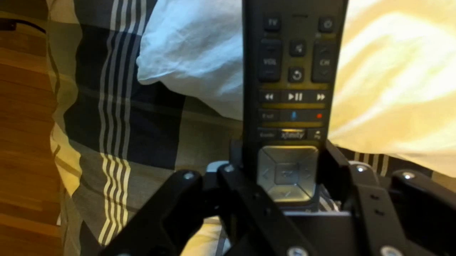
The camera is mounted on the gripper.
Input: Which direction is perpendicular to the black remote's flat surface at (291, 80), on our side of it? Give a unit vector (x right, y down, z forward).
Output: (0.05, 0.33, -0.94)
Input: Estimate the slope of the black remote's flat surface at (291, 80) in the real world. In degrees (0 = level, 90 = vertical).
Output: 7°
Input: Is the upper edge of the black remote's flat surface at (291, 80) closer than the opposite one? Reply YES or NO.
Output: YES
